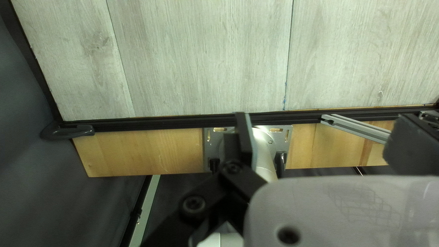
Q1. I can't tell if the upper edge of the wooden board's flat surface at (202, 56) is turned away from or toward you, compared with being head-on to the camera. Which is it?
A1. toward me

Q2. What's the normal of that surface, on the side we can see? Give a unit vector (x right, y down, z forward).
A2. [-0.01, 0.50, -0.87]

